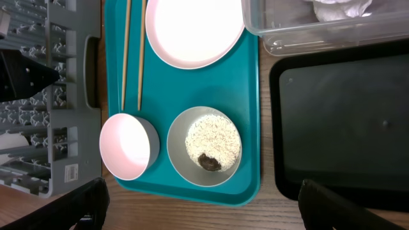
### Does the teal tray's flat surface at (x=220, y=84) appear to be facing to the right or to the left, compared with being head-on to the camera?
Left

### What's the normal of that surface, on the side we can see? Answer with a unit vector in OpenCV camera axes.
(-0.40, 0.05, -0.91)

